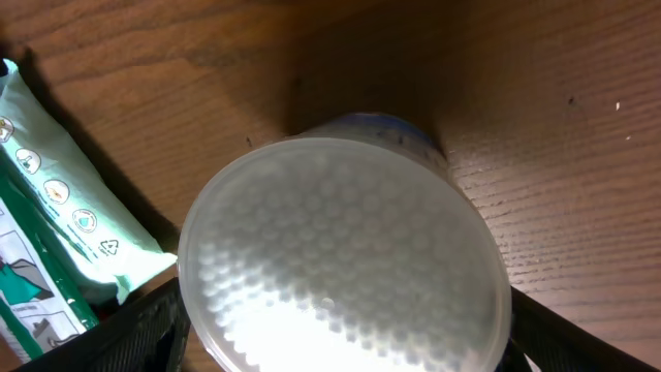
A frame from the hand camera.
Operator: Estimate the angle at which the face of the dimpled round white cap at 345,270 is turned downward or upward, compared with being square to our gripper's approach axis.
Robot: upward by 16°
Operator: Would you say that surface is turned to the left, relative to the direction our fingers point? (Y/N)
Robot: Y
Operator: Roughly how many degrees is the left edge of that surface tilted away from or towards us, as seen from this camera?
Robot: away from us by 8°
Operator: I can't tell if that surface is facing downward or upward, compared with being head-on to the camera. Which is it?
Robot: downward
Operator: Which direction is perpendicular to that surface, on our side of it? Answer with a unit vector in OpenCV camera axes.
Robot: (-0.16, 0.14, -0.98)
